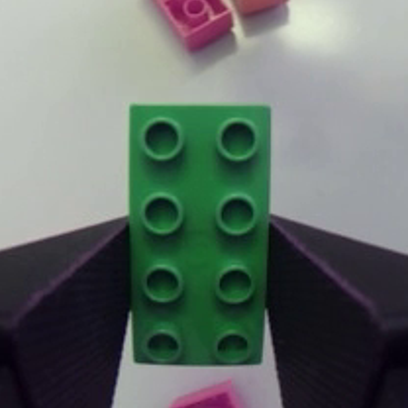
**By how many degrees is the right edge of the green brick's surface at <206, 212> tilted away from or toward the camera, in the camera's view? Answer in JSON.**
{"direction": "away", "degrees": 1}

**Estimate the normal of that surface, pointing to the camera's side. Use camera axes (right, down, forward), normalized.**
(0.01, 0.05, -1.00)

